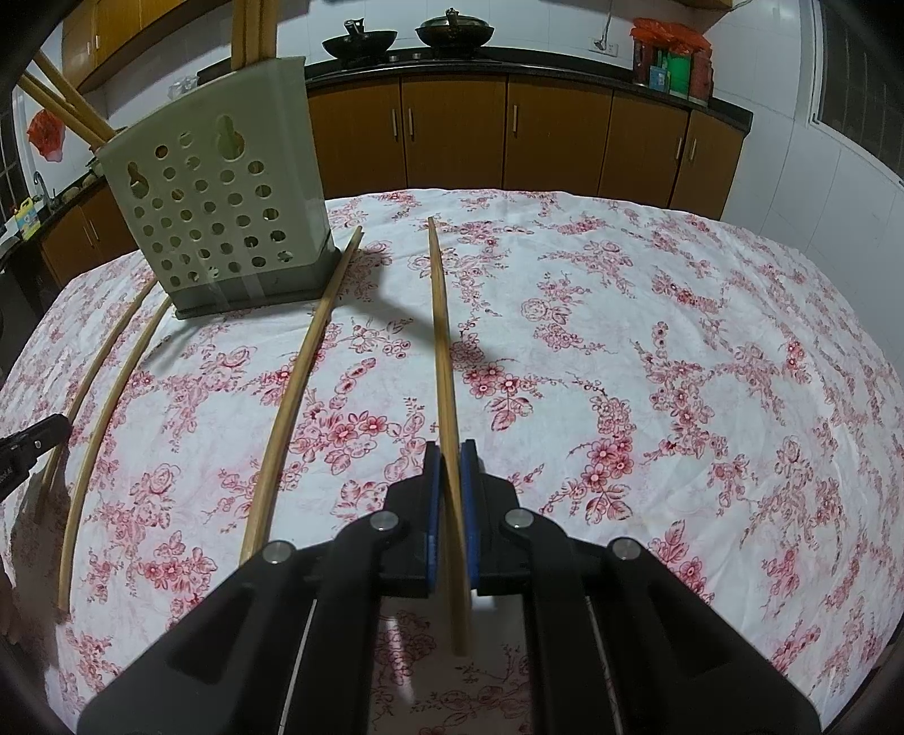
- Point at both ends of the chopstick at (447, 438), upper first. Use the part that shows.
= (434, 217) and (462, 655)
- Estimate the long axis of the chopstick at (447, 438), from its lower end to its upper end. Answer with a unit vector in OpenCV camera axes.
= x=-0.06, y=-0.75, z=0.65
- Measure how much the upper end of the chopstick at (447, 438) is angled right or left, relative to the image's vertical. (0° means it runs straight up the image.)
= 4° left
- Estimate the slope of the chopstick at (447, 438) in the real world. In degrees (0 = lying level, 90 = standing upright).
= 1°
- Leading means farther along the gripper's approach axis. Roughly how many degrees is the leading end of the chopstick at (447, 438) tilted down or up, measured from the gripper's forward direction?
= 34° up
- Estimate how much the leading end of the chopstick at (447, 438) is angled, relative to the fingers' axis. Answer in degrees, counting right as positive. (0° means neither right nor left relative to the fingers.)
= -4
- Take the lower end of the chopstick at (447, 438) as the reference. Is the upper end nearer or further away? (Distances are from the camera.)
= Further away
